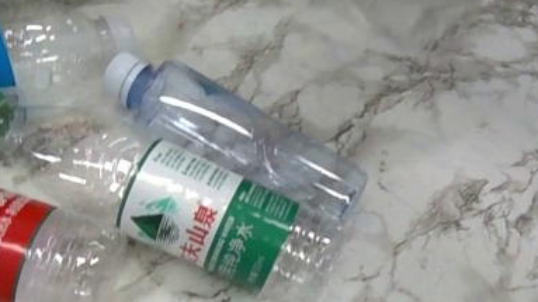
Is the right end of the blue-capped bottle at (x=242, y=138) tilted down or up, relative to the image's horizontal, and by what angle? down by 28 degrees
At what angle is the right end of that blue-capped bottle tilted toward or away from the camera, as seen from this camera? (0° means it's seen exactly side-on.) toward by 7 degrees
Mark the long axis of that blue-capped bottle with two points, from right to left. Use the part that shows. (x=359, y=199) and (x=107, y=67)
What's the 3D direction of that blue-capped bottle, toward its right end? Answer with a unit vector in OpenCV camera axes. x=0.89, y=0.46, z=-0.07
